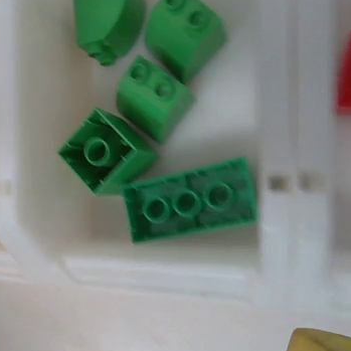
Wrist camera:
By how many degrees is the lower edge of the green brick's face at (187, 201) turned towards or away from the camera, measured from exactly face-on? 0 degrees
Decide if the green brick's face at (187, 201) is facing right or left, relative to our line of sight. left
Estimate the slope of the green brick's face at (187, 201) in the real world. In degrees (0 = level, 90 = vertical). 2 degrees
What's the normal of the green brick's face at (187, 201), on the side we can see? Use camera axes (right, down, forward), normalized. x=-0.22, y=-0.06, z=-0.97
